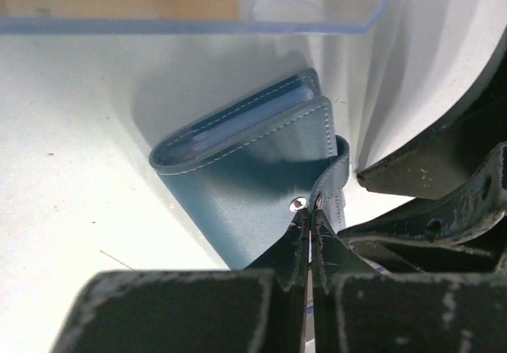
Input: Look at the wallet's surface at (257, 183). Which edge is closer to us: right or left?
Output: left
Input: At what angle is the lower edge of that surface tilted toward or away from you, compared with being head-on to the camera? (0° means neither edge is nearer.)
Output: away by 36 degrees
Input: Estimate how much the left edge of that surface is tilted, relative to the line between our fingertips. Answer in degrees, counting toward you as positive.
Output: 27
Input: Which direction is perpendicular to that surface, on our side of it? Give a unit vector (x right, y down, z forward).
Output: x=0.31, y=0.54, z=-0.78
